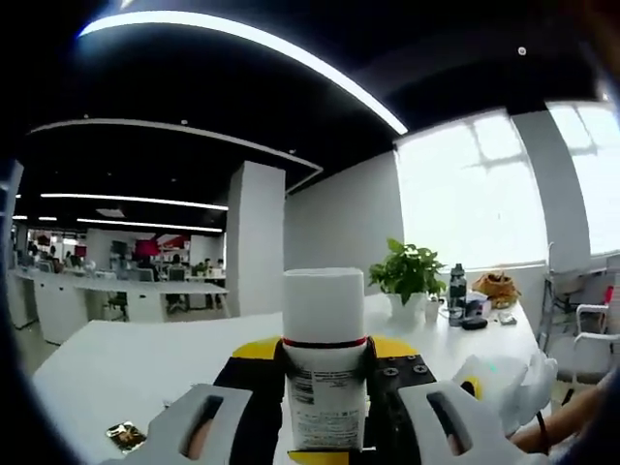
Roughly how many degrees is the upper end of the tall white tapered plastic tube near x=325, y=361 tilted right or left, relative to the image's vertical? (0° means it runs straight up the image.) left by 5°
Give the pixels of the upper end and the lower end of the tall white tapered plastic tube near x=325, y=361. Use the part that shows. x=317, y=268 and x=333, y=450
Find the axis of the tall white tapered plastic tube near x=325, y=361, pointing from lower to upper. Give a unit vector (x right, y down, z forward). (-0.07, -0.94, 0.32)
